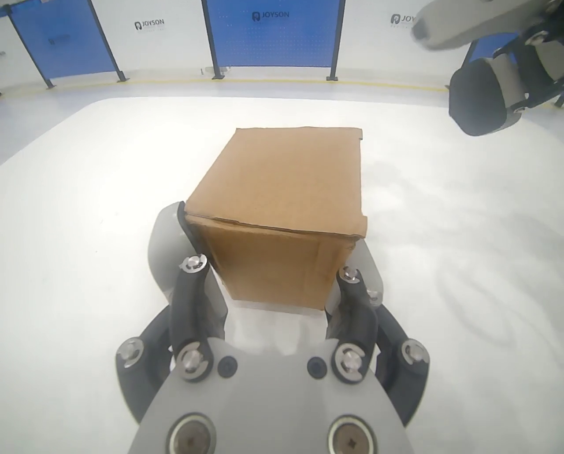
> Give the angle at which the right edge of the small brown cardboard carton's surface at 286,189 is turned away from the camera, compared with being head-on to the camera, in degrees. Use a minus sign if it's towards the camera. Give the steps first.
Normal (right, down, forward): [-0.08, -0.65, -0.75]
Result: -7
